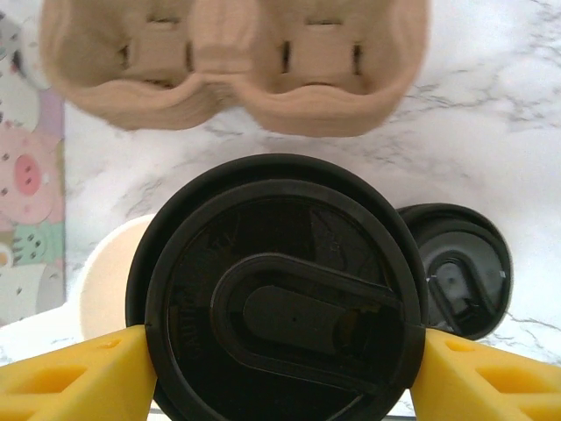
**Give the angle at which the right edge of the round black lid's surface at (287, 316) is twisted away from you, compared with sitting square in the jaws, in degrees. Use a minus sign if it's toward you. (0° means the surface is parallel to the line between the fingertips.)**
-1

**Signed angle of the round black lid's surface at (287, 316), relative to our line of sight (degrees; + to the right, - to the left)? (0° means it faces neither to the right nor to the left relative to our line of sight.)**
0

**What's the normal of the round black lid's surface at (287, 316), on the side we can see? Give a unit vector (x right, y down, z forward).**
(-0.02, -0.03, -1.00)

